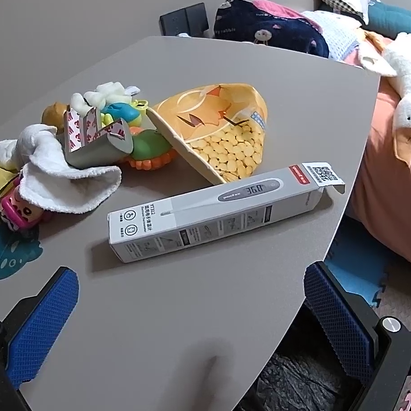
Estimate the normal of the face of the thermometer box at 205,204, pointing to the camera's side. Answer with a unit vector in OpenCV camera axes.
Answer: (-0.10, -0.62, -0.78)
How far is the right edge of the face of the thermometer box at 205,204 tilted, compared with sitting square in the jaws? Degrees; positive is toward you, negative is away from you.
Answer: 9
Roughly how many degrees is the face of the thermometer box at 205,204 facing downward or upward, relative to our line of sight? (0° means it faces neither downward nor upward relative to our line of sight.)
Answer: 39° upward
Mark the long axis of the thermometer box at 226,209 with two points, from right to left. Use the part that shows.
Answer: 341,173 and 109,242
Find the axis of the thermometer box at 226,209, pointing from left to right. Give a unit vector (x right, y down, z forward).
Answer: (0.96, -0.27, 0.07)
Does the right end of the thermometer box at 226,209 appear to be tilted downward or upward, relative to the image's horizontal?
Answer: Upward
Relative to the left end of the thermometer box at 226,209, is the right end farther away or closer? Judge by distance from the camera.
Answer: Farther away
